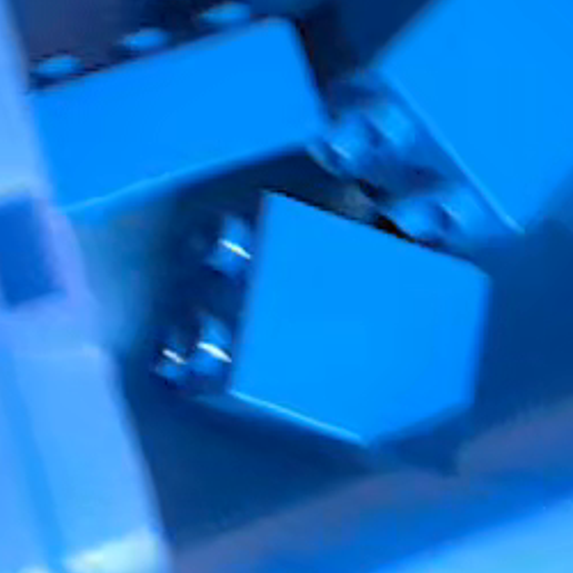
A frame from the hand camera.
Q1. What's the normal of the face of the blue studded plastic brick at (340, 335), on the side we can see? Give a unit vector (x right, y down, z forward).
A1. [0.39, -0.10, -0.91]

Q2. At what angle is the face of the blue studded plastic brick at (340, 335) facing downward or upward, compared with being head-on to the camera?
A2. 5 degrees up

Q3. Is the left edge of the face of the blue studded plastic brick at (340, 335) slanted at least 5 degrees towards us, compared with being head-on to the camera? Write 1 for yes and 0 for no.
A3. 1

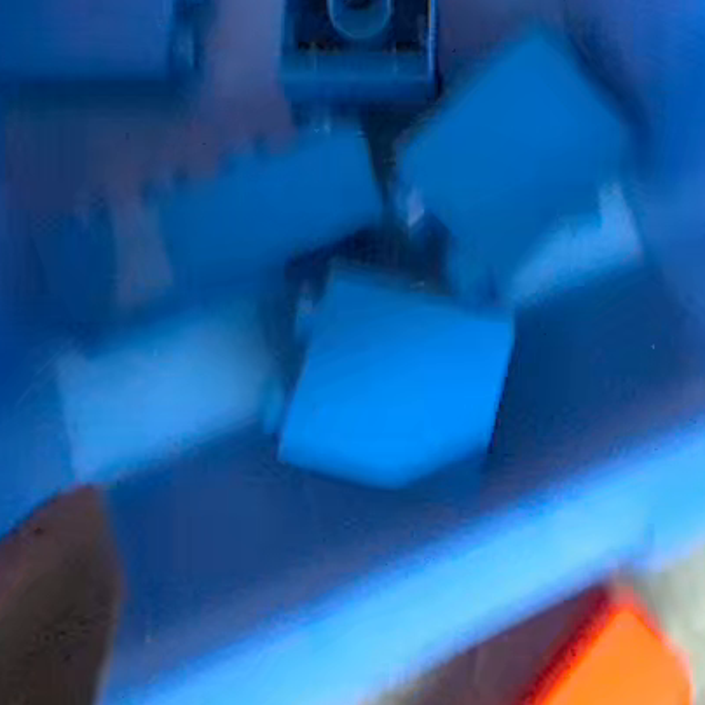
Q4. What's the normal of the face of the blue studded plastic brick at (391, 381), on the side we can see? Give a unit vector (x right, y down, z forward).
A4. [-0.07, -0.11, -0.99]

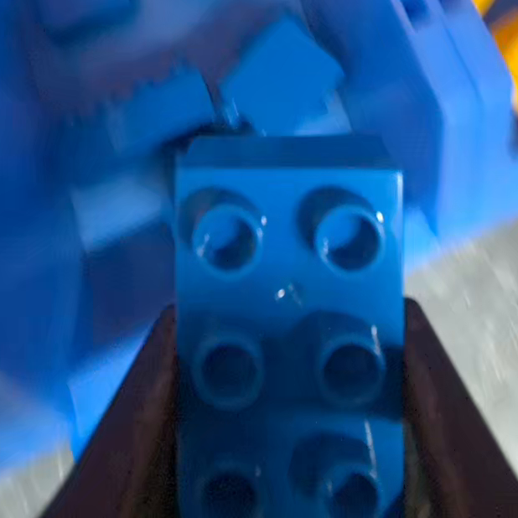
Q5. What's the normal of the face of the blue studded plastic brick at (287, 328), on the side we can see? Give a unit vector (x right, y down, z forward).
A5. [-0.05, 0.36, -0.93]

